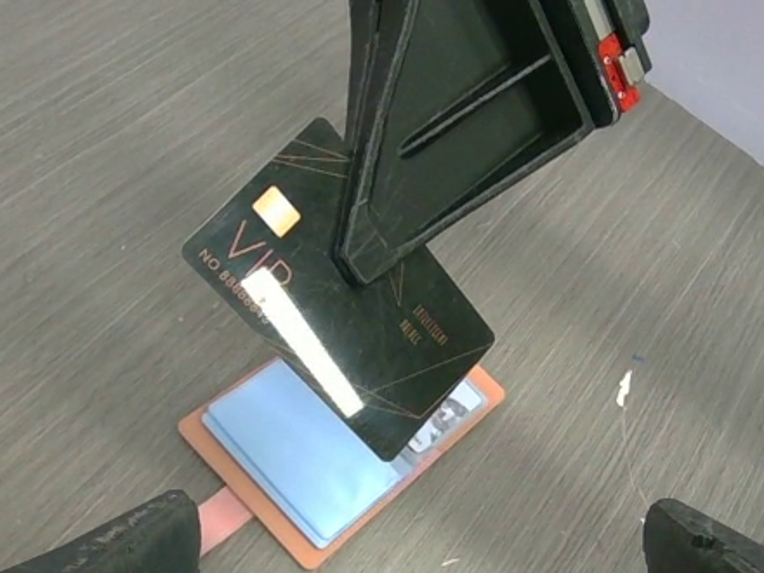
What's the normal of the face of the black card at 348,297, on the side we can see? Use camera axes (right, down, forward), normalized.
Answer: (0.41, -0.03, -0.91)
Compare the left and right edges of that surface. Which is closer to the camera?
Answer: Left
